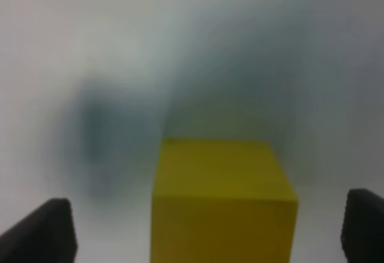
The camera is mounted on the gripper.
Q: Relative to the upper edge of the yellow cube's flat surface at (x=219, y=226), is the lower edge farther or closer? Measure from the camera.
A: Farther
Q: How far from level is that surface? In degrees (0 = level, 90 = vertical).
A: 2 deg
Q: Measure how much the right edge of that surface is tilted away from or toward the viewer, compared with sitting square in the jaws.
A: 2 deg away
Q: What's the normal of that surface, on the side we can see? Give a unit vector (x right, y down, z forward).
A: [0.06, 0.28, -0.96]
